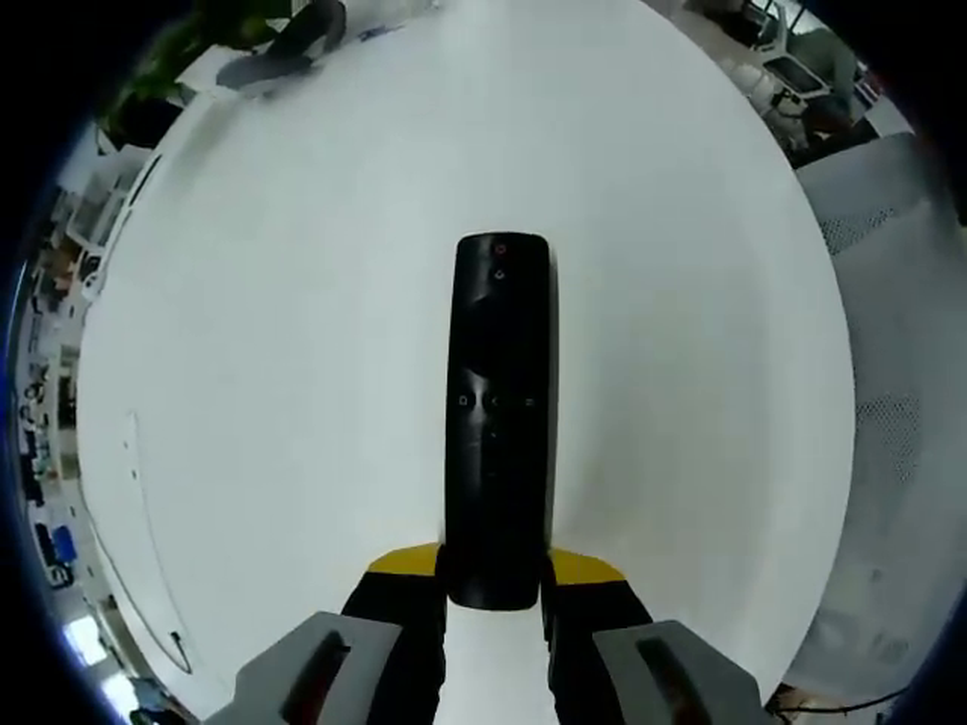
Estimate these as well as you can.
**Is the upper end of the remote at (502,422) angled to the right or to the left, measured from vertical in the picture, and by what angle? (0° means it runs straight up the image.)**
3 deg right.

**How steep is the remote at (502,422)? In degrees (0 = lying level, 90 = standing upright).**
2 deg.

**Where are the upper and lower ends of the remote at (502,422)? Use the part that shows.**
(510,232) and (492,611)

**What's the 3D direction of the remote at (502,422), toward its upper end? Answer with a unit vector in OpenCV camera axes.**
[0.05, -0.98, 0.17]

